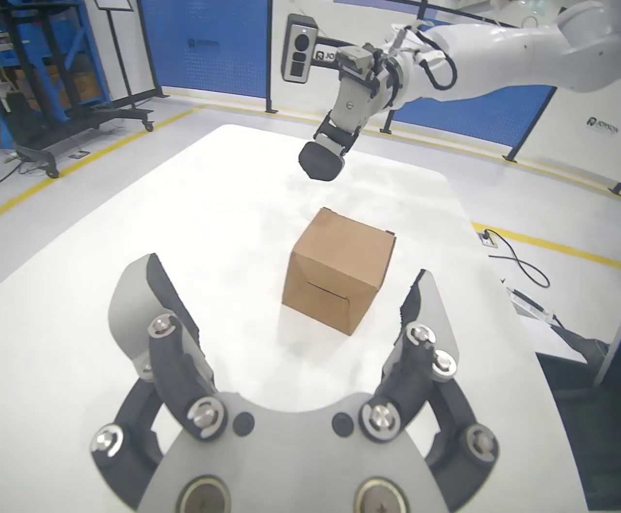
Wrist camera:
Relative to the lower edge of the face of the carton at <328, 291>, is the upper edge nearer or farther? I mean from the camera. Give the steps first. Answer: Normal (right, down, forward): (-0.39, 0.58, -0.72)
Result: Nearer
